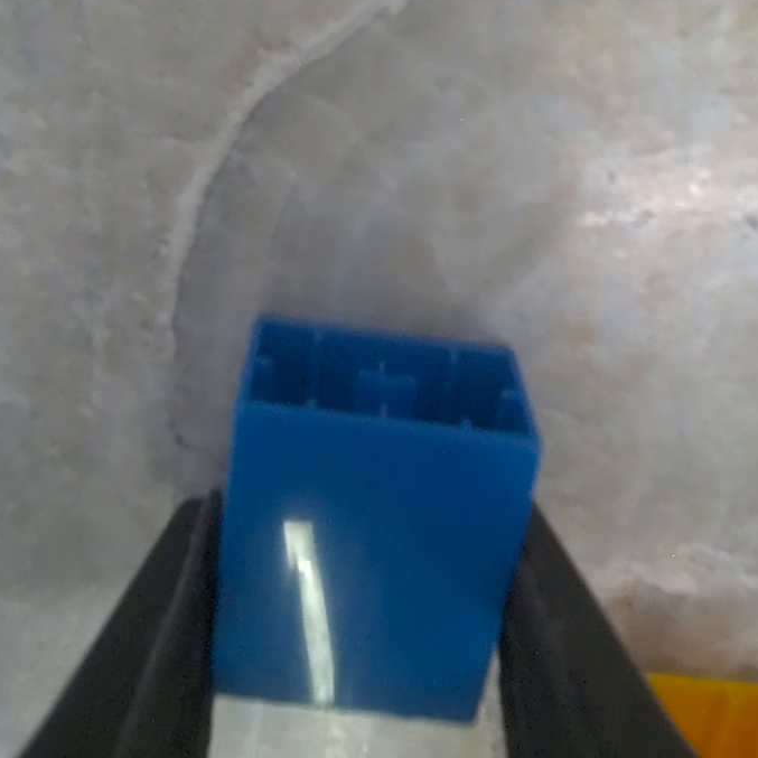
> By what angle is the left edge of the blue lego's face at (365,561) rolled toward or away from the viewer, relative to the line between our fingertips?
away by 3°
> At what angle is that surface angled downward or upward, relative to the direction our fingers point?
up by 13°
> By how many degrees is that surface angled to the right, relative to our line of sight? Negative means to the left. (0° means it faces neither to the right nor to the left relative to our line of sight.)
-2
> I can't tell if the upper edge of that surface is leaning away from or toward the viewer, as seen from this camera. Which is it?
toward
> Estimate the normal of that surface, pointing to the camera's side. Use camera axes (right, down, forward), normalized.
(-0.01, 0.54, -0.84)
